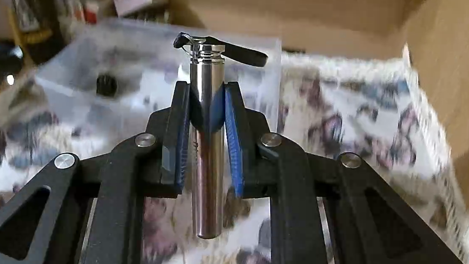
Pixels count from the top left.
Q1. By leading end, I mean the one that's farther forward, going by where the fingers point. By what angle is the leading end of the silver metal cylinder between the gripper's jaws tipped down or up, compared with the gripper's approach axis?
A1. 61° up

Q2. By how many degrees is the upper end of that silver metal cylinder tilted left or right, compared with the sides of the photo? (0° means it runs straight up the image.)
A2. 0°

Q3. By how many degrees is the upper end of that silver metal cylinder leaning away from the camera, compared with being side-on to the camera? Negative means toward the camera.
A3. -13

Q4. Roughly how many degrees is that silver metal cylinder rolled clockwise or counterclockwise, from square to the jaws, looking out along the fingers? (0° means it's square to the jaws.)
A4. 0°

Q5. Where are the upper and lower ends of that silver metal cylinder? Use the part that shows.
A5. [208, 43] and [208, 238]

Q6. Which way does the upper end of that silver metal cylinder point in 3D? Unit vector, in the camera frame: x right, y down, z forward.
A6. [0.00, -0.99, -0.16]

